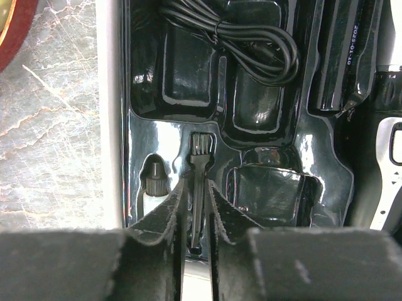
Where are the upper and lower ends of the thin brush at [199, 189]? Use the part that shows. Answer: [202, 133] and [195, 248]
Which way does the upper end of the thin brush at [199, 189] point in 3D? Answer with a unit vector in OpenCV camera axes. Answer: [0.06, -0.97, -0.22]
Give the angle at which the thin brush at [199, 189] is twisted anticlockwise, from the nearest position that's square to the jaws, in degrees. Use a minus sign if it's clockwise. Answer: -4
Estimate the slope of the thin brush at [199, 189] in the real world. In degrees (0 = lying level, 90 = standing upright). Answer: 0 degrees
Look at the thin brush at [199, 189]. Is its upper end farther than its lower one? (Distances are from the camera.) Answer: no
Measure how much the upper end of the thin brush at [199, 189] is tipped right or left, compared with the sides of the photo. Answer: right by 3 degrees
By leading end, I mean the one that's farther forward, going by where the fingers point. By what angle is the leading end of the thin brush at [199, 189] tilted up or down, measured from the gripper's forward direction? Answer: up by 53 degrees
